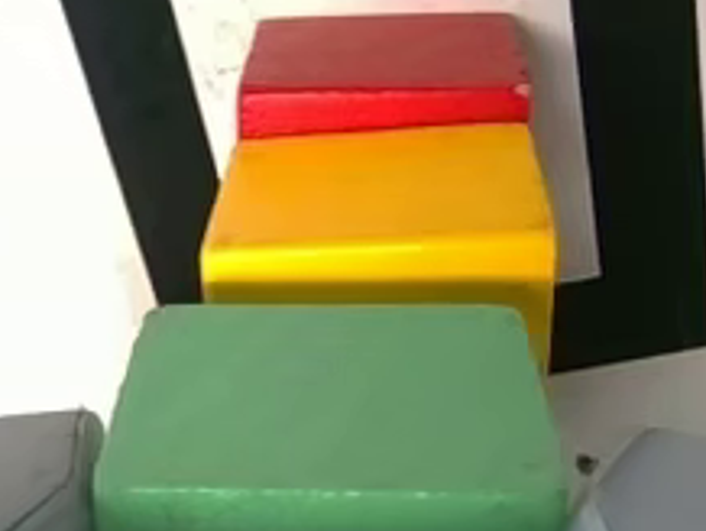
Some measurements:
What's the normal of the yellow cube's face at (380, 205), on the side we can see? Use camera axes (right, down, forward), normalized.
x=-0.04, y=-0.92, z=-0.40

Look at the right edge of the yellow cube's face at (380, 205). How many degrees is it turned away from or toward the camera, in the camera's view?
5 degrees toward the camera

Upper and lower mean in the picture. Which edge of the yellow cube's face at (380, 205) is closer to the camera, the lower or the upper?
the lower edge

